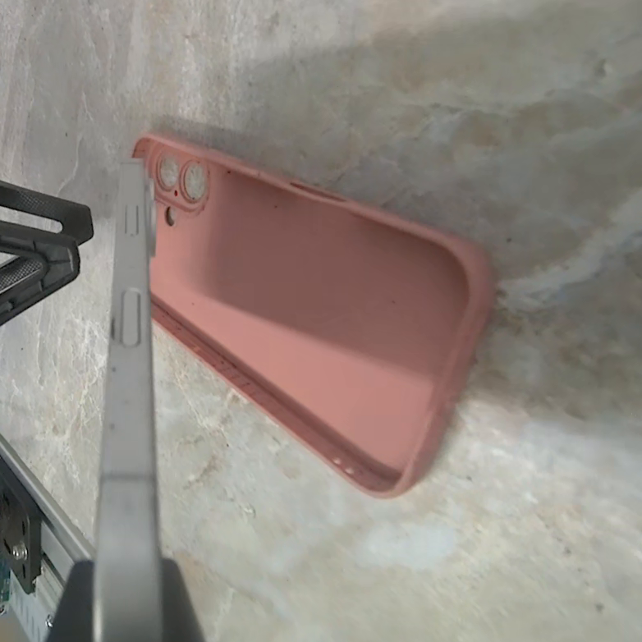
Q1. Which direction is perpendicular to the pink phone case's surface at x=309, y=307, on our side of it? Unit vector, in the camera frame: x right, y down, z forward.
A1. [-0.61, 0.16, -0.78]

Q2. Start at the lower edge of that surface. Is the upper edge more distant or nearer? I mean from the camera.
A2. nearer

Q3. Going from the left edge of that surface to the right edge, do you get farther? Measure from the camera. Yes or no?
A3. no

